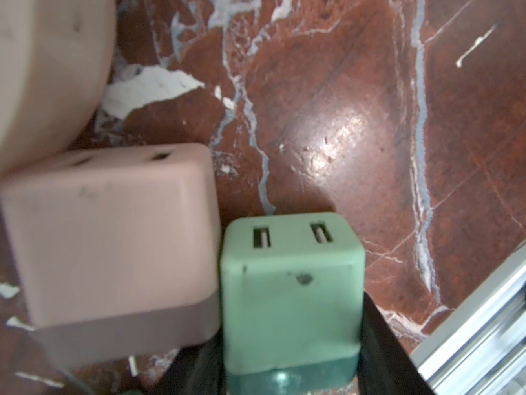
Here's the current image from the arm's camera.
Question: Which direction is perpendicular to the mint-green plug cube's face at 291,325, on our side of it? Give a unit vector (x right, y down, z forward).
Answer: x=0.02, y=0.30, z=-0.95

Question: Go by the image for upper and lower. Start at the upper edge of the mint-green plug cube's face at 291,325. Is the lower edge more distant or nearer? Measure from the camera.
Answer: More distant

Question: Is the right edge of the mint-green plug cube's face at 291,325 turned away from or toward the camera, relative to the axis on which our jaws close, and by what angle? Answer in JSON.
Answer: {"direction": "away", "degrees": 7}

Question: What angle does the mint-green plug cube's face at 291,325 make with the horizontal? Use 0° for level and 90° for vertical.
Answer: 7°

